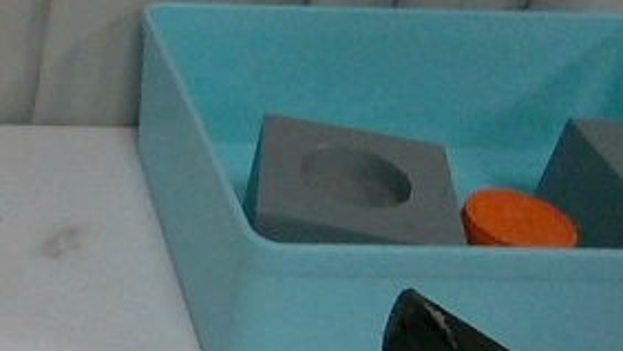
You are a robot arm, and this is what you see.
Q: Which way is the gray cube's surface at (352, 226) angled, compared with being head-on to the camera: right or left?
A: Right.
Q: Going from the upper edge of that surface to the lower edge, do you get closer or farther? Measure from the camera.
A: Closer.
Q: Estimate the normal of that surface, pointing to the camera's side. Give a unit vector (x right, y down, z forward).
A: x=0.24, y=-0.80, z=-0.55
